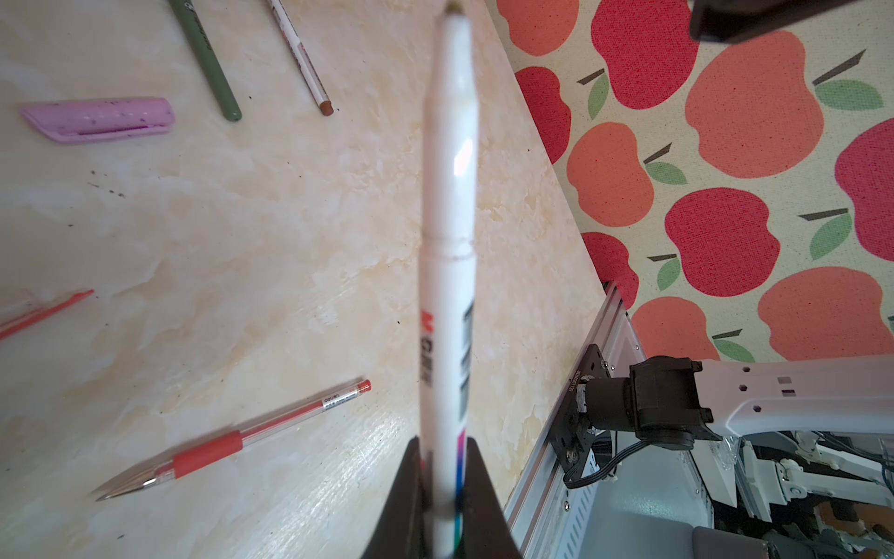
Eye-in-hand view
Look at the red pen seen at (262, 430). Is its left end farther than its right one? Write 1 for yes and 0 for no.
0

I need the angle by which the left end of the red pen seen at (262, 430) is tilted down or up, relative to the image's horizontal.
Down by 23°

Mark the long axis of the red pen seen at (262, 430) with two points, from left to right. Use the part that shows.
(97, 500) and (371, 383)

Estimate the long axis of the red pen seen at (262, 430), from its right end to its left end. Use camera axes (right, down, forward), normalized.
x=-0.67, y=0.11, z=-0.73

